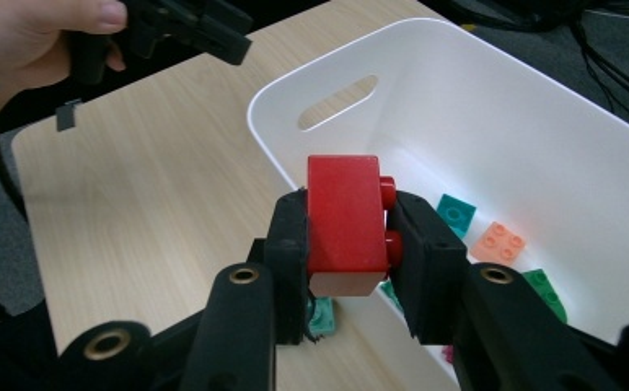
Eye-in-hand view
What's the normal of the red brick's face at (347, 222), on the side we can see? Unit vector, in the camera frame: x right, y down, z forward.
[0.00, -0.45, -0.89]
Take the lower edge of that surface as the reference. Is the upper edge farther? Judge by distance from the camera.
Yes
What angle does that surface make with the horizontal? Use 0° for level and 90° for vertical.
7 degrees
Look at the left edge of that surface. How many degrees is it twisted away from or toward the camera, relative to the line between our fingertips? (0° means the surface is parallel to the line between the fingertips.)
0 degrees
